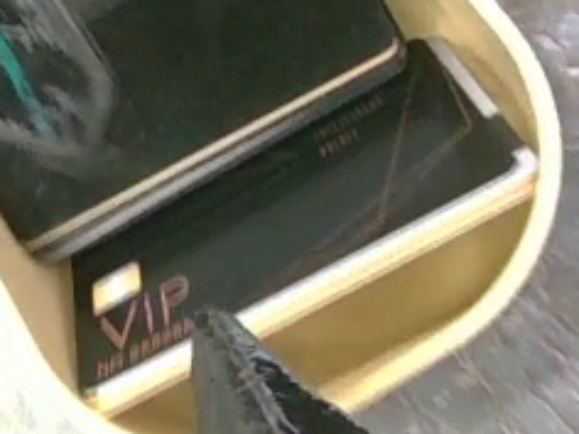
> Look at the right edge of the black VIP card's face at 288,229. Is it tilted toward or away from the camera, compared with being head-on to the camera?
Toward the camera
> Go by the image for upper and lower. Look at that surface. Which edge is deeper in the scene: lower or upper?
The upper edge
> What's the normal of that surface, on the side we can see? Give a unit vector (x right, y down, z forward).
[-0.44, -0.69, -0.58]
